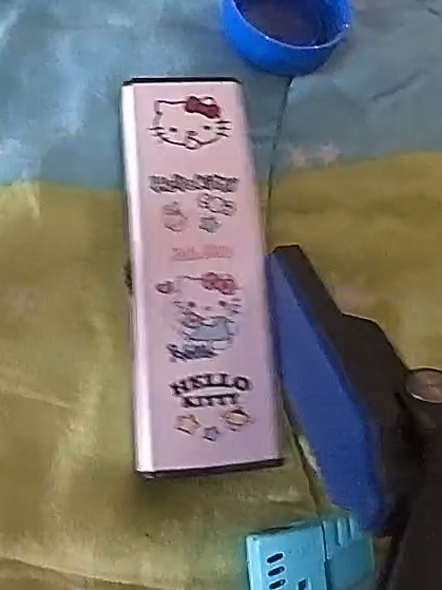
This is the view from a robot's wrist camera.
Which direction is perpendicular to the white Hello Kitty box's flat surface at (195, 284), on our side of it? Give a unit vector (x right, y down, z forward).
(0.17, -0.27, -0.95)
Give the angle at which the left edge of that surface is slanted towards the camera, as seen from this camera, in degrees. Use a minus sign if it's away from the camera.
8
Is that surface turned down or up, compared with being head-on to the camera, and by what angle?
Up by 17°
